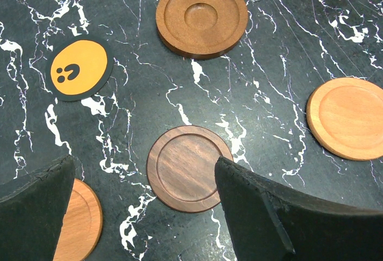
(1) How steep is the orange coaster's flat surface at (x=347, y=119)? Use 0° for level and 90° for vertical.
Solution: 1 degree
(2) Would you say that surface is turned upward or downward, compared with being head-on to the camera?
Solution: upward
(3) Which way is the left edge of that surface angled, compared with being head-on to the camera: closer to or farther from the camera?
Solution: closer to the camera
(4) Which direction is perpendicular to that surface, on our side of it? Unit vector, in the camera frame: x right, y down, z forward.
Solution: x=0.12, y=-0.26, z=-0.96
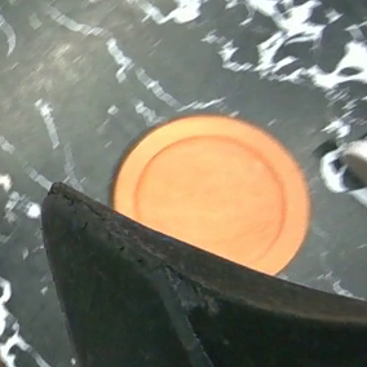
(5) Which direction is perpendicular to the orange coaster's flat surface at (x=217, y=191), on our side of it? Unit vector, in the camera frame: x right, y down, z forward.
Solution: x=0.26, y=0.06, z=-0.96
